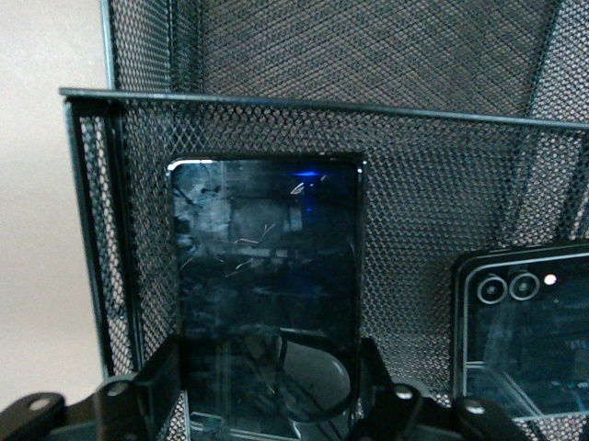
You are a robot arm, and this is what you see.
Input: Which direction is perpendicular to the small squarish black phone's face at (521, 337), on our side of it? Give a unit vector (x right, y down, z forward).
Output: [0.01, 0.28, -0.96]
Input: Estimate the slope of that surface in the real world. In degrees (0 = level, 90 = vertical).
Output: 2 deg
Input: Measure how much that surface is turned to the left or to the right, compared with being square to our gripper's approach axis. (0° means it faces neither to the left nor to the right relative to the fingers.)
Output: 0 deg
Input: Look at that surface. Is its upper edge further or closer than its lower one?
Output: closer
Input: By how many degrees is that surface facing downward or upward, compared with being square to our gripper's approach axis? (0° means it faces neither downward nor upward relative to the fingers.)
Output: downward by 10 deg
